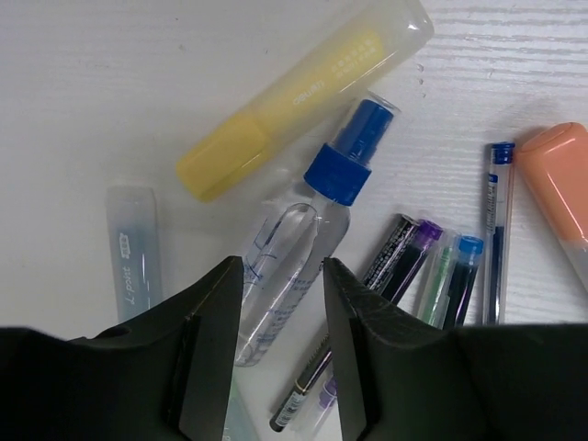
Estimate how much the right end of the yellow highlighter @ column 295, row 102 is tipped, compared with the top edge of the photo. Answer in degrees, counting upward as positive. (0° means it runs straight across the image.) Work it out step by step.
Ends: right column 421, row 4; left column 186, row 187
Result: 38

